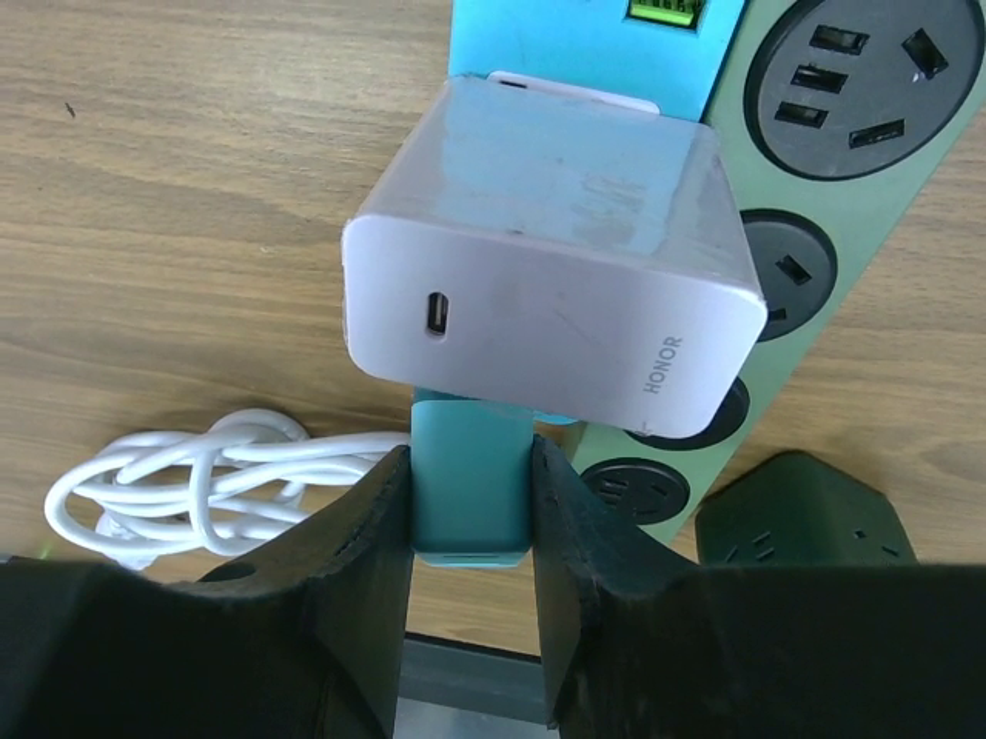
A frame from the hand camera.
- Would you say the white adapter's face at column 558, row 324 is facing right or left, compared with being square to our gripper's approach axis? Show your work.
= Normal (right, down, forward): [-0.14, 0.60, -0.78]
Fingers: [0.00, -0.76, 0.65]
Result: Left.
